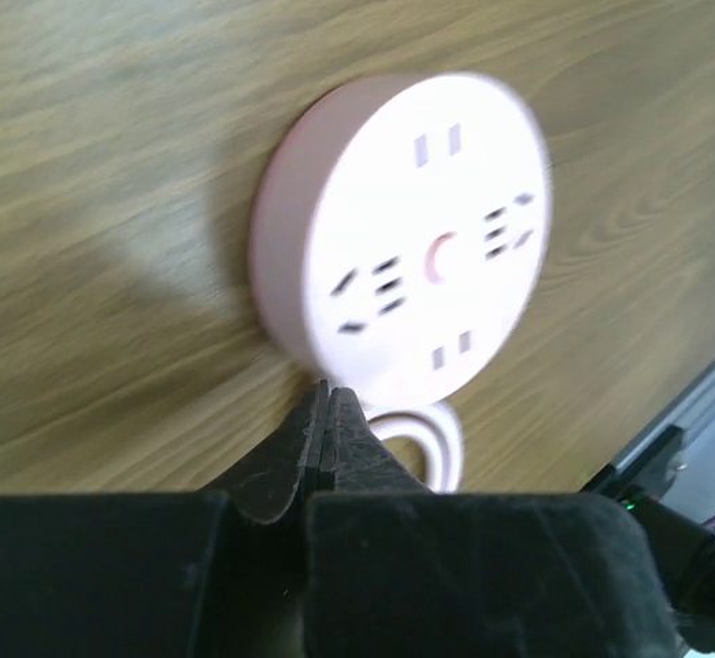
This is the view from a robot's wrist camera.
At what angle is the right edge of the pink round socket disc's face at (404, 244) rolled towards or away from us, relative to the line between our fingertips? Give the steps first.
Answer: Normal (right, down, forward): [0.59, 0.33, -0.73]
Line between the fingertips: [1.00, -0.01, 0.01]
Result: away by 36°
